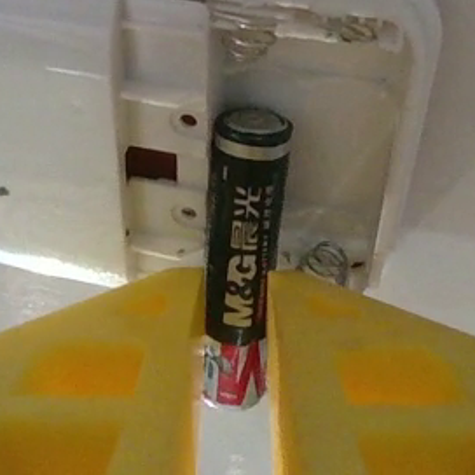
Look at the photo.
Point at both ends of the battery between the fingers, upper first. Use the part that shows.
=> x=254, y=108 and x=230, y=407
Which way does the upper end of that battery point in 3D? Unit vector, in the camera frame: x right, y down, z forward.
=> x=0.06, y=-0.79, z=-0.60
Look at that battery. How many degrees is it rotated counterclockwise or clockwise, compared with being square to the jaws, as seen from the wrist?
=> CW by 3 degrees
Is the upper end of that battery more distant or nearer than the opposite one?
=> nearer
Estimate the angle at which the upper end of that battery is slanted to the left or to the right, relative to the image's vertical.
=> right by 5 degrees
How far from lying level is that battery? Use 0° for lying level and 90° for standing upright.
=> 8 degrees
